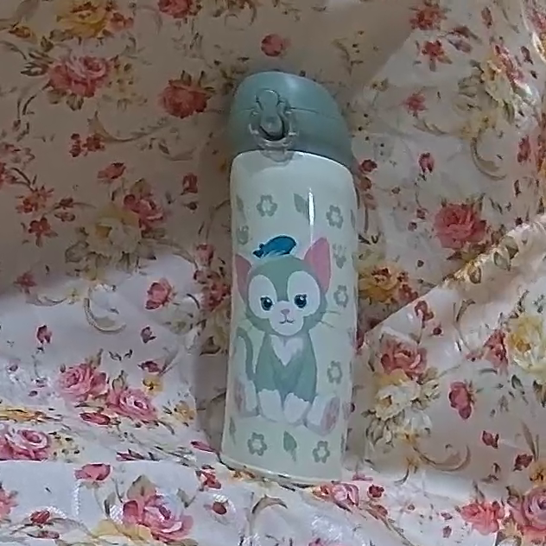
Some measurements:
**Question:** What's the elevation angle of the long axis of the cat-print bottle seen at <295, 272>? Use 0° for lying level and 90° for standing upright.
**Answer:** 71°

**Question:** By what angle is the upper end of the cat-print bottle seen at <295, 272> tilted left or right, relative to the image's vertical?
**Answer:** Right by 1°

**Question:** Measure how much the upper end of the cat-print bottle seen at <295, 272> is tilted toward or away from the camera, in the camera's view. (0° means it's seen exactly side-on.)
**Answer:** Away by 8°

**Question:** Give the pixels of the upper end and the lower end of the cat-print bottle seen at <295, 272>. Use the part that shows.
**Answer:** <282, 71> and <279, 476>

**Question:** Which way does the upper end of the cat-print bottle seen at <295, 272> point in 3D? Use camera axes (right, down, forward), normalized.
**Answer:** x=0.08, y=-0.99, z=0.12

